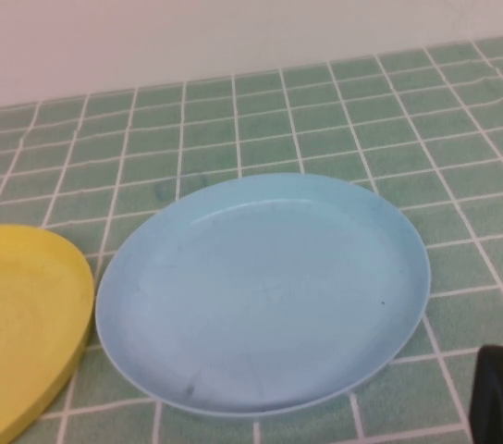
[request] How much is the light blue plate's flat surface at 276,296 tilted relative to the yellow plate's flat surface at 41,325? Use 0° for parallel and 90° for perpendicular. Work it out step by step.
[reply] Normal (right, down, forward): [-0.13, -0.73, -0.67]
Other normal: [-0.16, -0.72, -0.68]
Result: 2°.
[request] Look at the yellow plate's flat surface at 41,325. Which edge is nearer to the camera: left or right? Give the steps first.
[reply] Normal (right, down, forward): [-0.16, -0.72, -0.68]
Result: Right.
